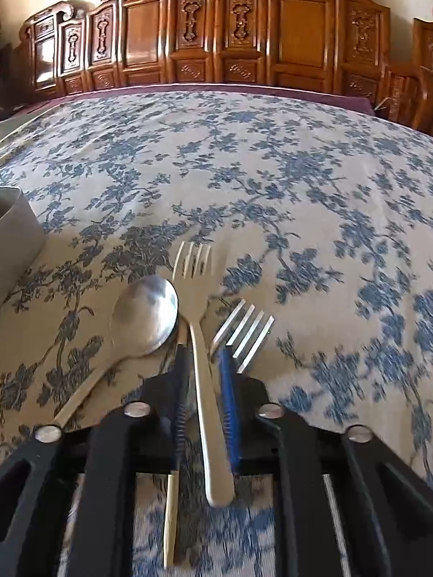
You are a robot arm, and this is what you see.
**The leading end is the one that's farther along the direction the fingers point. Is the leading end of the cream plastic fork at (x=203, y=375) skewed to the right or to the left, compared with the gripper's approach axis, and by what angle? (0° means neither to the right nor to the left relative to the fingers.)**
8 deg to the left.

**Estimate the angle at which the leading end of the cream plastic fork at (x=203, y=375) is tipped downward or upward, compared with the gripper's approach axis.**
33 deg upward.

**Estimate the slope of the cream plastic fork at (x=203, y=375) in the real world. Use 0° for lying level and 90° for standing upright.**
3 deg.

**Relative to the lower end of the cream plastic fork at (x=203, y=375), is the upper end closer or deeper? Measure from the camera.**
Deeper.

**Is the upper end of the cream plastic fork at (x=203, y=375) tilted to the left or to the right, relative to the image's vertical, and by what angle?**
8 deg to the left.

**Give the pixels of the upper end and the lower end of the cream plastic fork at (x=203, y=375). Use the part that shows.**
(x=186, y=241) and (x=222, y=506)

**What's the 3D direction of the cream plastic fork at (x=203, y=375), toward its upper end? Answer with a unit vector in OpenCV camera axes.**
[-0.15, -0.75, 0.64]

